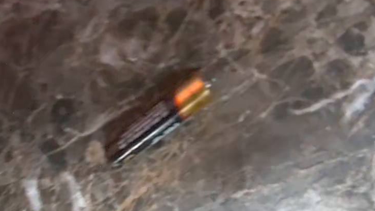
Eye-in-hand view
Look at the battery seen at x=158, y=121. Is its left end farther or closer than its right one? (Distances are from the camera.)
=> Farther
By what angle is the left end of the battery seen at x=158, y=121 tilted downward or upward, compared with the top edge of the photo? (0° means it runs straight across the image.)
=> 37 degrees down
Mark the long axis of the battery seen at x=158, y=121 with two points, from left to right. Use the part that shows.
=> x=108, y=159 and x=208, y=83
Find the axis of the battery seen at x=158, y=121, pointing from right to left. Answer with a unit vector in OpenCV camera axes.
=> x=-0.81, y=0.57, z=0.14
